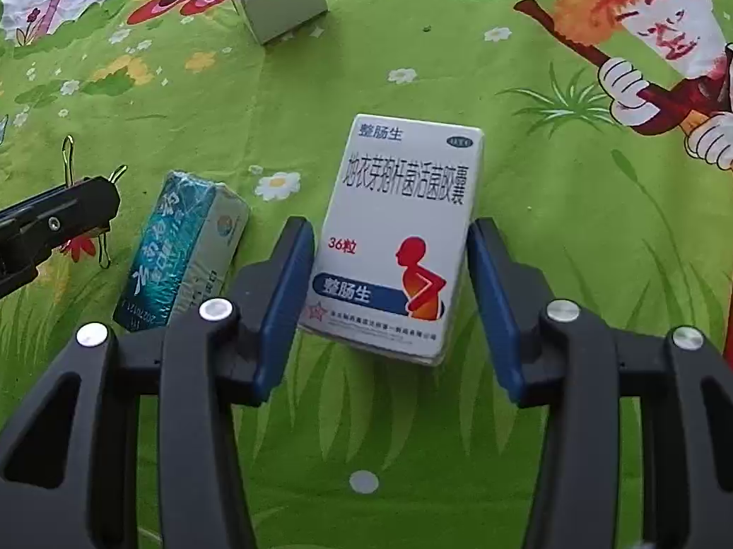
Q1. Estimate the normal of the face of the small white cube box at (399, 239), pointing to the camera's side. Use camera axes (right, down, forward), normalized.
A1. x=-0.26, y=-0.17, z=-0.95

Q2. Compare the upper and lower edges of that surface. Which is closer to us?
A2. lower

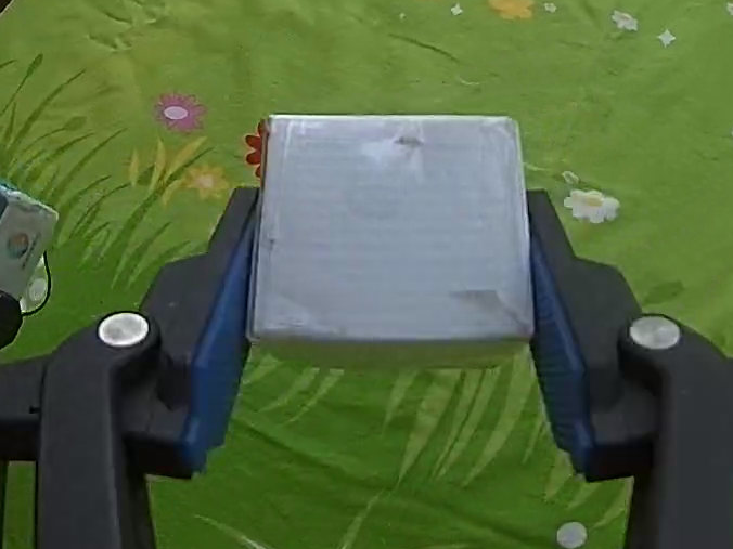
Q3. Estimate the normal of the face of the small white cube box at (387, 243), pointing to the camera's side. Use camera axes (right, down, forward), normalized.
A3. x=-0.02, y=-0.23, z=-0.97

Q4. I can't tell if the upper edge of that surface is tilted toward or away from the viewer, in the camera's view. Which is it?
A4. away

